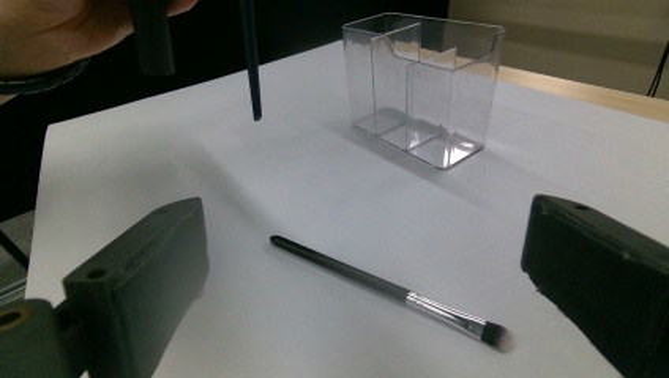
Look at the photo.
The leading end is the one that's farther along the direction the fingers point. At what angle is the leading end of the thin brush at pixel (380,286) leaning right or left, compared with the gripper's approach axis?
Left by 57 deg
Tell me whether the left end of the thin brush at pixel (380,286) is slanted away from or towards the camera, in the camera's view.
Away from the camera
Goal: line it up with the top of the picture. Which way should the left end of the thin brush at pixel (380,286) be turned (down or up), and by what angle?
Turn it down by 24 deg
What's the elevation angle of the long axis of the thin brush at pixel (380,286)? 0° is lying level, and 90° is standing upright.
1 deg
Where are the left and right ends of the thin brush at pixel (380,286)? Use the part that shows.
(270,236) and (508,343)
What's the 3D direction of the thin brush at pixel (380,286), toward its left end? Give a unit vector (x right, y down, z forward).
[-0.84, -0.27, 0.48]
